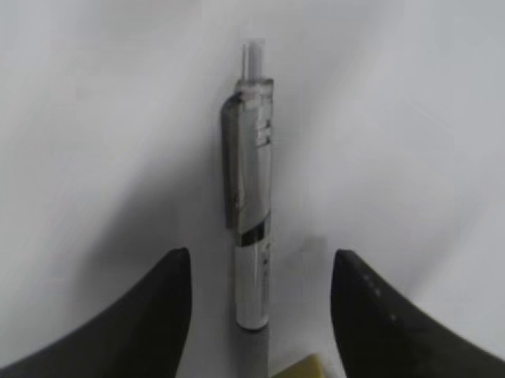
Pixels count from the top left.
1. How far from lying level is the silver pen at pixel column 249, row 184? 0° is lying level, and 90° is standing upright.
1 deg.
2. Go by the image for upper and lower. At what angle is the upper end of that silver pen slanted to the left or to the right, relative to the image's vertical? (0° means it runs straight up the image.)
1 deg left.
